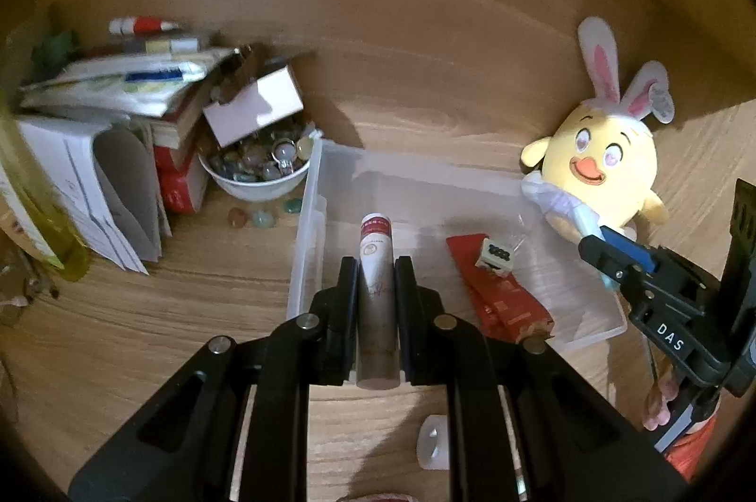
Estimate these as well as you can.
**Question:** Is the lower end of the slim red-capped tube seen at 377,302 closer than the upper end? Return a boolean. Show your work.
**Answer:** Ends: lower 377,390; upper 377,213
Axis, upper to lower (right, down, forward): (0.00, 0.74, -0.68)
Result: true

